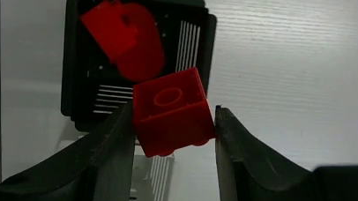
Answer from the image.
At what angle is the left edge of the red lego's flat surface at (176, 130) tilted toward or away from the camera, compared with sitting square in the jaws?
toward the camera by 7°
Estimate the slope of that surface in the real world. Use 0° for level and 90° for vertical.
14°
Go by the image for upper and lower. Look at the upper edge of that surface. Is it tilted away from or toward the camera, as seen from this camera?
toward the camera
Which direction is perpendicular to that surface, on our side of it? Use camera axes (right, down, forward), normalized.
[0.09, 0.52, -0.85]
